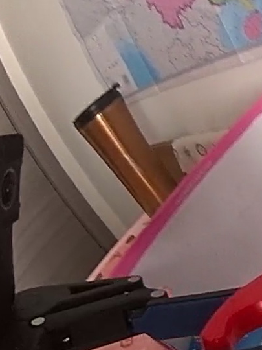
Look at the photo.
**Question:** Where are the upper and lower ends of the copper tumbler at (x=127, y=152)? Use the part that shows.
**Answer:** (x=94, y=101) and (x=164, y=203)

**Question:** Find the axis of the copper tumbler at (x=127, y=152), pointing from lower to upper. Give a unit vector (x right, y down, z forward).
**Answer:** (-0.60, -0.74, -0.31)

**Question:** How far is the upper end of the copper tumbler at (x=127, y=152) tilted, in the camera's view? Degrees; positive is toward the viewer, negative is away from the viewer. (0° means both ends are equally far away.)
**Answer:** 15

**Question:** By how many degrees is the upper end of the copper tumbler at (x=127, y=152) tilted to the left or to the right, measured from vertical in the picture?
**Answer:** 34 degrees left.

